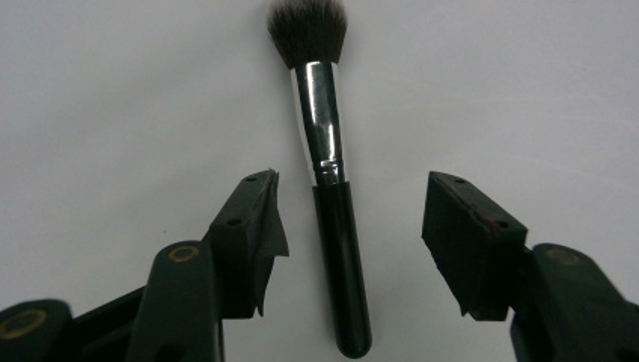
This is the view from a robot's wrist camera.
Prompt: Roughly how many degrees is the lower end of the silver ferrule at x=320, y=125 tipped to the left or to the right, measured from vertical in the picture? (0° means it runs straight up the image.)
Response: 8° right

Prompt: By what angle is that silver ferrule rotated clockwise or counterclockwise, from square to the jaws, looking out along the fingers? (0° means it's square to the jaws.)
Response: 8° CCW

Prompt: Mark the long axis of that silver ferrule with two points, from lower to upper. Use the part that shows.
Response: x=328, y=185 and x=311, y=62

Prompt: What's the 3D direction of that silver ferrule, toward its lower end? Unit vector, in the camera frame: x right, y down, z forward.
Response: x=0.13, y=0.99, z=0.07

